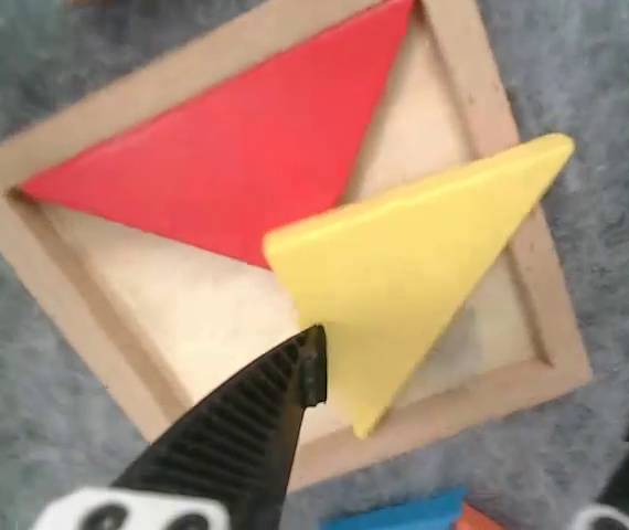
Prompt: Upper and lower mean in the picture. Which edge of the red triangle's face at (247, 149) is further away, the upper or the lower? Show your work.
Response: Normal (right, down, forward): (-0.01, 0.43, -0.90)
Result: The lower edge.

